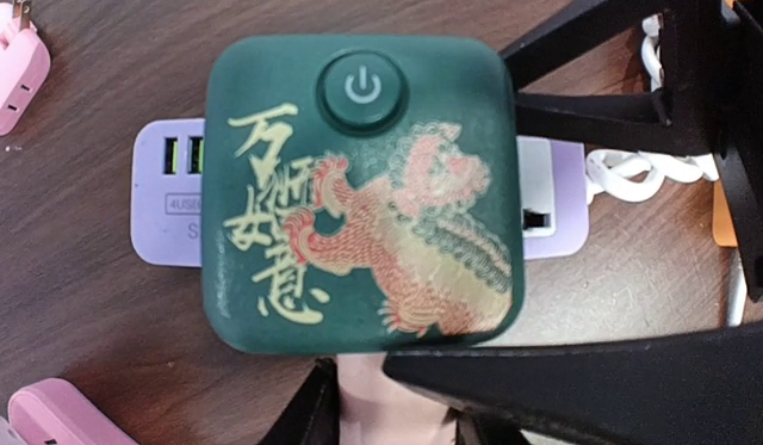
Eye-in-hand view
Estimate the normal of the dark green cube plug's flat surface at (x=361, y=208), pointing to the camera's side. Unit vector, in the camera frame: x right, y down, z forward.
x=0.09, y=-0.03, z=-1.00
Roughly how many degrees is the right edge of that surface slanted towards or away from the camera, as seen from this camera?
2 deg away from the camera.
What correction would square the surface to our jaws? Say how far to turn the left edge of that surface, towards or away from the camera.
Turn it 7 deg away from the camera.
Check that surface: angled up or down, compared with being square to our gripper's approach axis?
Up.
